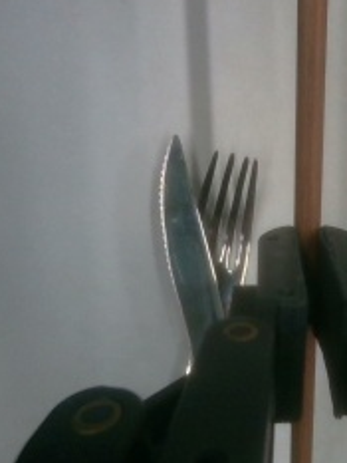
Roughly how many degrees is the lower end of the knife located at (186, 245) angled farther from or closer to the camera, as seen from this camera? 2° farther from the camera
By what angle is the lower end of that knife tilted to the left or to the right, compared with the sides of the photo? 12° to the right
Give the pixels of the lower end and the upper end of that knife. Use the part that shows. (209, 353) and (164, 137)
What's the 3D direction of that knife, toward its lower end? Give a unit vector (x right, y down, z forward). (0.21, 0.98, 0.00)
